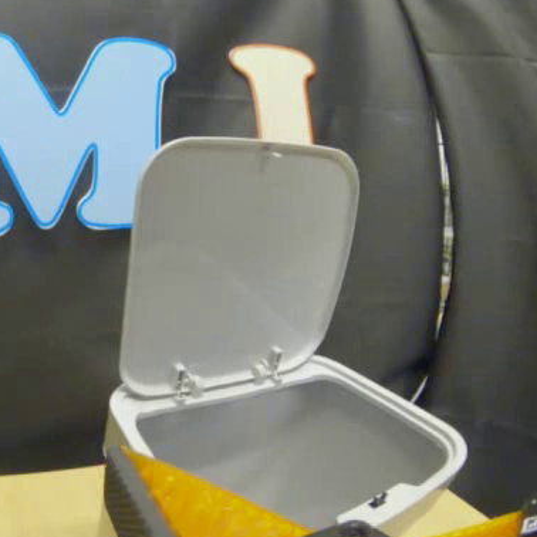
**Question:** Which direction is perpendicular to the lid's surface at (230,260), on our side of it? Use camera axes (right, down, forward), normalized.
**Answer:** [0.60, 0.35, -0.72]

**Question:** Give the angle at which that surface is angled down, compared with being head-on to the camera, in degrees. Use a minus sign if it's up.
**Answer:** 23

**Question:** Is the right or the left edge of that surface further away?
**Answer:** Right

